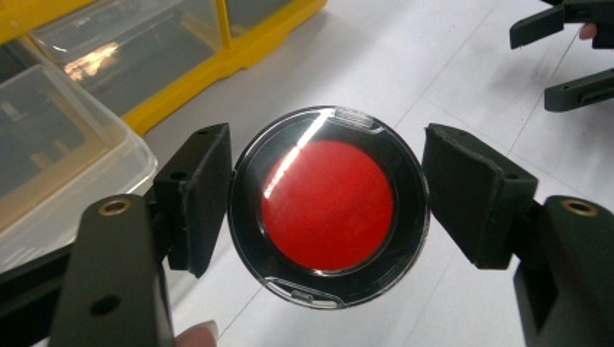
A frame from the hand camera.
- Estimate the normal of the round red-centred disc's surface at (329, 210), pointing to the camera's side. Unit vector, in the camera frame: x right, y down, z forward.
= x=0.01, y=-0.20, z=-0.98
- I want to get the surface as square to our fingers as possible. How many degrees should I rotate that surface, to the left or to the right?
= Turn it left by 1°
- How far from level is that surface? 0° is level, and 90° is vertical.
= 17°
